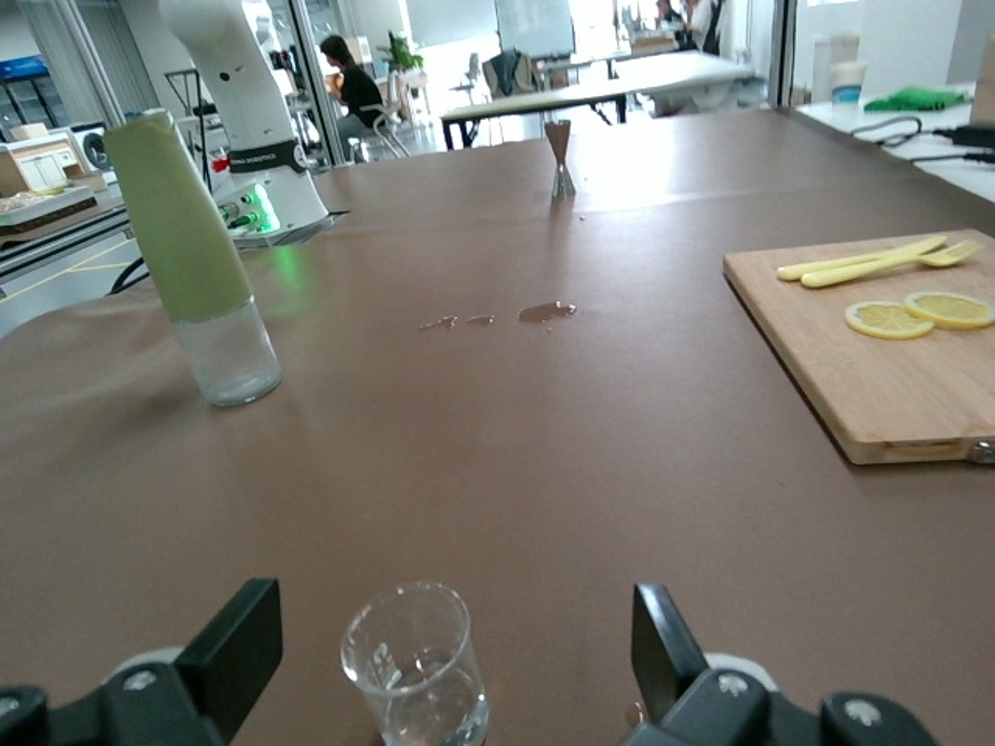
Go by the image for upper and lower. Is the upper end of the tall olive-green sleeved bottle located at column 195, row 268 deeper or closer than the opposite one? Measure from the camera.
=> closer
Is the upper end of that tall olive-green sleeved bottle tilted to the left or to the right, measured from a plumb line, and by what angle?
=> 0 degrees
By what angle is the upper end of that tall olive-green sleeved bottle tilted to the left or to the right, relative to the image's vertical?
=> 22 degrees left
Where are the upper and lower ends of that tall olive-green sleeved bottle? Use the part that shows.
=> column 133, row 115 and column 249, row 401
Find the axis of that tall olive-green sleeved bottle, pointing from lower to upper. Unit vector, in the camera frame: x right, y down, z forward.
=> (-0.16, -0.87, -0.46)
